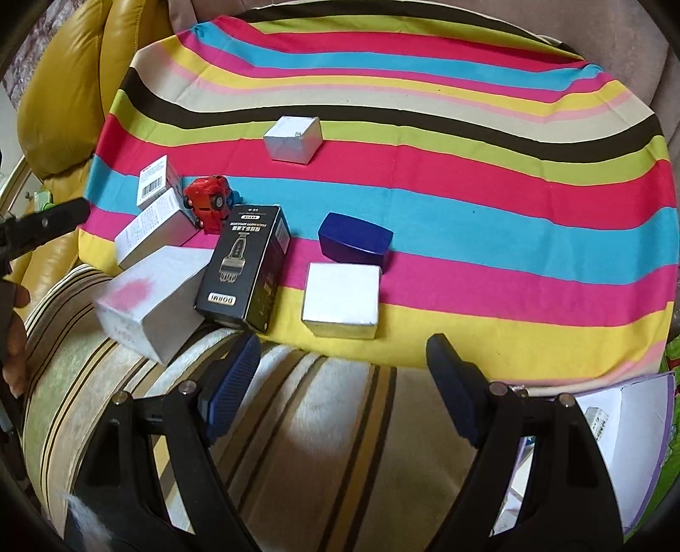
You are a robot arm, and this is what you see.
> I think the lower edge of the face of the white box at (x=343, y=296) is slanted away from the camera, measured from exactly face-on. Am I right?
No.
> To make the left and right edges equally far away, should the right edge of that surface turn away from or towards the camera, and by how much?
Turn it 6° away from the camera.
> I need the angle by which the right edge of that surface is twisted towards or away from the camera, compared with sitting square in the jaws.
5° towards the camera.
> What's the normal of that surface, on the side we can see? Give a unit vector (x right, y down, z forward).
[-0.11, -0.33, -0.94]
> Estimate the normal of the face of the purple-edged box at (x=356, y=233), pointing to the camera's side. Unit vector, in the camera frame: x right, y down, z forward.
[-0.11, -0.35, -0.93]
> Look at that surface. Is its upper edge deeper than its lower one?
Yes.
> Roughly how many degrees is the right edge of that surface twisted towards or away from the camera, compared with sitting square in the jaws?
6° towards the camera.
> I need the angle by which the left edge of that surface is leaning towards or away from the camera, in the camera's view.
4° away from the camera.
